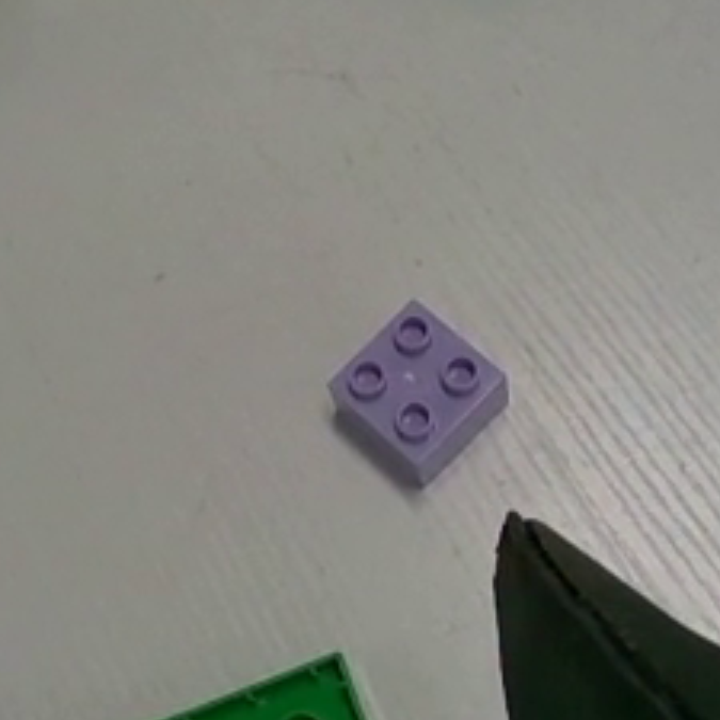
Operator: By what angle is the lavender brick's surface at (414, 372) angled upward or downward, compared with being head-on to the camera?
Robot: 21° up
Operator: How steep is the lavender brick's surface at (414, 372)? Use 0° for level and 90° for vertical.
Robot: 2°
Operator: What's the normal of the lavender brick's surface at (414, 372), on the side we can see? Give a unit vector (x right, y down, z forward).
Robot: [-0.15, -0.37, -0.92]
